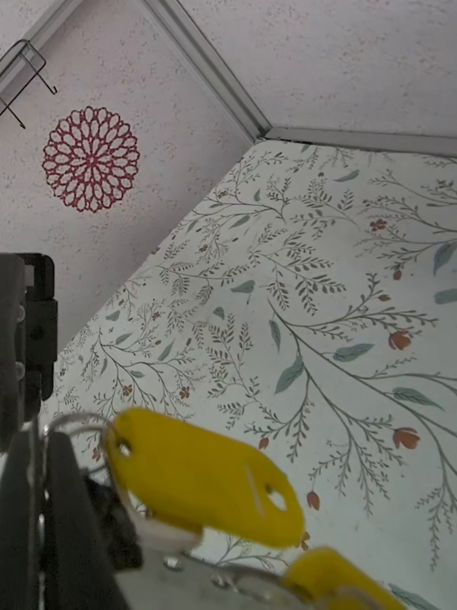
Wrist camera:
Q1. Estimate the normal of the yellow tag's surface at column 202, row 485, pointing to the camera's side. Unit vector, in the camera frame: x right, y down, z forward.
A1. [0.55, -0.68, -0.48]

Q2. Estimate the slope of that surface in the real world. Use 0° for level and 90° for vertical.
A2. 67 degrees

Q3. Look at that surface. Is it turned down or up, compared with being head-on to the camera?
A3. up

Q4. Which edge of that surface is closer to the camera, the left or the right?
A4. the left edge

